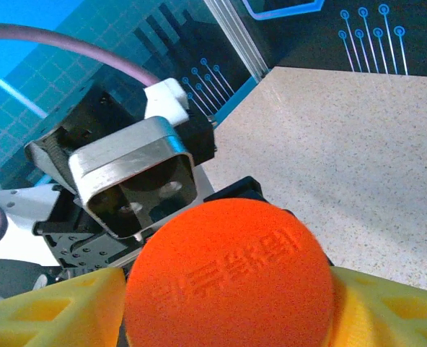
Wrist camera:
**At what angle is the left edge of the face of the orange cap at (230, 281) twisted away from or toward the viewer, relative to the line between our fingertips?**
Away by 3°

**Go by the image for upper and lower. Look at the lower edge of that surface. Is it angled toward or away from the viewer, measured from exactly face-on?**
Toward

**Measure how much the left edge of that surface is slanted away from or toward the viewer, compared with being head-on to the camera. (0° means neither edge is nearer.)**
Away by 2°

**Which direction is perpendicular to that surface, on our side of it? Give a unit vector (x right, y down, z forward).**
[-0.08, -0.57, -0.82]

